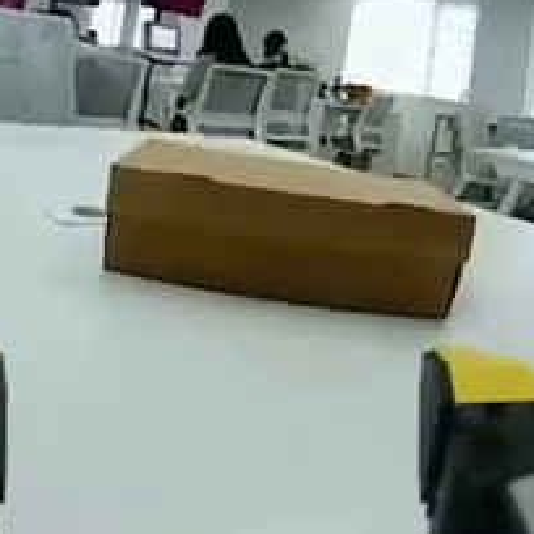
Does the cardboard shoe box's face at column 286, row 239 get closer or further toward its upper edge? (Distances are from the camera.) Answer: closer
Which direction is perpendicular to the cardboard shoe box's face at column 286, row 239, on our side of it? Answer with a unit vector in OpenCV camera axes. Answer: [-0.01, 0.41, -0.91]
